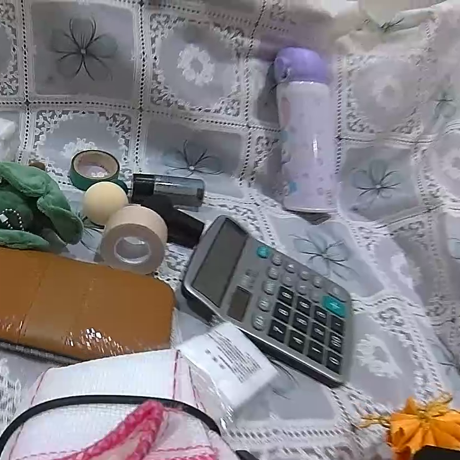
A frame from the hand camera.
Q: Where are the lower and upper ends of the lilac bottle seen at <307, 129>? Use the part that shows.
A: <308, 212> and <300, 47>
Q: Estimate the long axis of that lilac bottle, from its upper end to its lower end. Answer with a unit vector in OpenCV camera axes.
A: [0.00, 0.99, 0.16]
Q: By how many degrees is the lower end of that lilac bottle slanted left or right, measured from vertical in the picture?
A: Right by 3°.
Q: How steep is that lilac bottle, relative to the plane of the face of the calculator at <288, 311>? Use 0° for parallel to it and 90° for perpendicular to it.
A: 57°.
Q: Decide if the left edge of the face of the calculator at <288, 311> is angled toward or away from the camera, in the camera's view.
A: Toward.
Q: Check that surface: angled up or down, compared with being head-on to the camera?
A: Up.
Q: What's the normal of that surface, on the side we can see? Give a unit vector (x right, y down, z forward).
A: [0.36, -0.76, -0.54]
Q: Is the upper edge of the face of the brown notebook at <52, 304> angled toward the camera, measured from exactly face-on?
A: No.
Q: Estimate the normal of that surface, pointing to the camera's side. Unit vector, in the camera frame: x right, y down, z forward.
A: [0.36, -0.74, -0.57]
